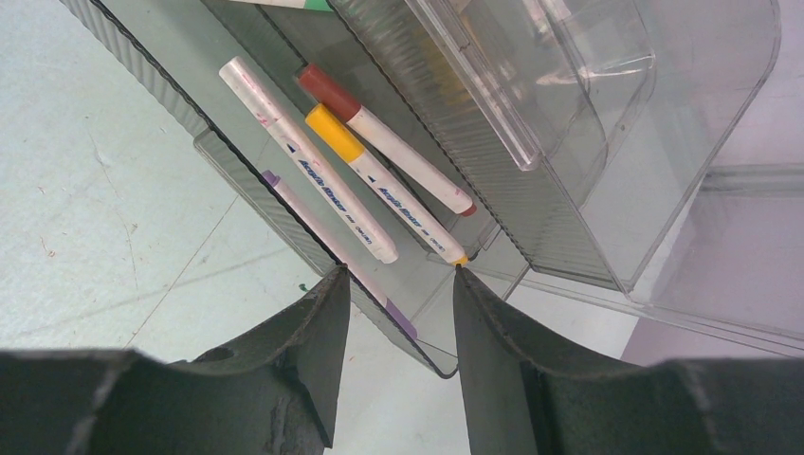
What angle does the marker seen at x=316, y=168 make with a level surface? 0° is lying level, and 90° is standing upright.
1°
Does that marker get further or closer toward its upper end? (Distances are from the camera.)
Closer
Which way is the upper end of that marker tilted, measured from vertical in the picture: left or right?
Left
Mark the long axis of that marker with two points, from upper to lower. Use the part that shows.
x=228, y=62 and x=393, y=261
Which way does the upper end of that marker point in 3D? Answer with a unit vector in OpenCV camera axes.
x=-0.56, y=-0.71, z=-0.43
